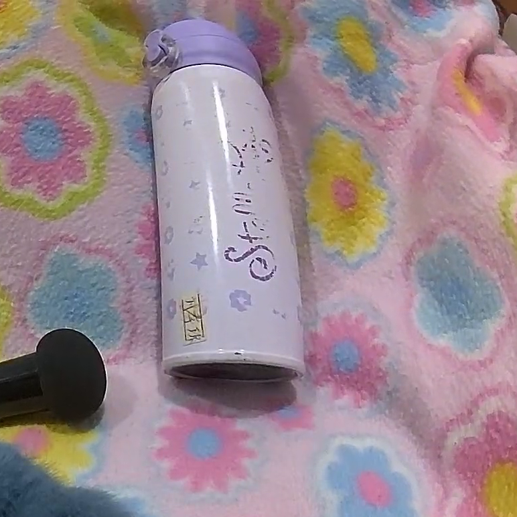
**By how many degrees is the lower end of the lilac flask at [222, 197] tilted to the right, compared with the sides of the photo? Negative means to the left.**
7

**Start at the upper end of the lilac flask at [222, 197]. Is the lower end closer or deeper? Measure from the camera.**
Closer

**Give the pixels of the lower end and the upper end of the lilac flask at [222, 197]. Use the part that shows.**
[232, 381] and [190, 19]

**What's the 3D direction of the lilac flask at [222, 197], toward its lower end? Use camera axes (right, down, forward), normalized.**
(0.05, 0.92, -0.39)

